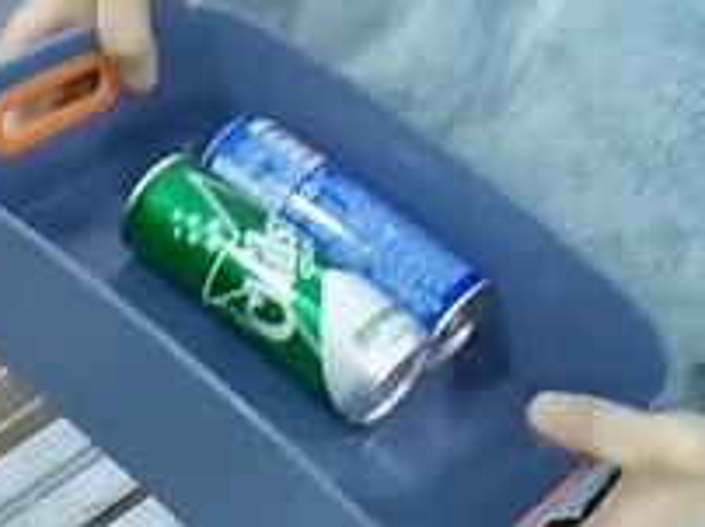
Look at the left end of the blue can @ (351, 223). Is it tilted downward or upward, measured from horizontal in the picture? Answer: up
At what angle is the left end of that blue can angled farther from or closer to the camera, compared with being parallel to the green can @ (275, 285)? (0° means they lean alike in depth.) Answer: 0°
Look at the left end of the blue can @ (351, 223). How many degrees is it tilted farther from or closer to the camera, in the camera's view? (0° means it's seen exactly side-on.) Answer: farther by 18°
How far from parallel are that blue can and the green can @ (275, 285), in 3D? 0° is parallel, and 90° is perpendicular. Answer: 1°
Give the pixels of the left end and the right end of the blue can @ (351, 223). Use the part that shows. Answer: (216, 133) and (480, 320)
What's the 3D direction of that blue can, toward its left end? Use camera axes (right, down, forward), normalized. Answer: x=-0.78, y=-0.56, z=0.29
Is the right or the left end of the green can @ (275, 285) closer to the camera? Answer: right
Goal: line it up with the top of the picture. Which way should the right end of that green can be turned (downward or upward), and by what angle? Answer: turn it up by 37°
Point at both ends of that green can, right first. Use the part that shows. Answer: (408, 392) and (136, 186)
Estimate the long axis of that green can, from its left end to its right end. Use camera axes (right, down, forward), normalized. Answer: x=0.77, y=0.57, z=-0.29
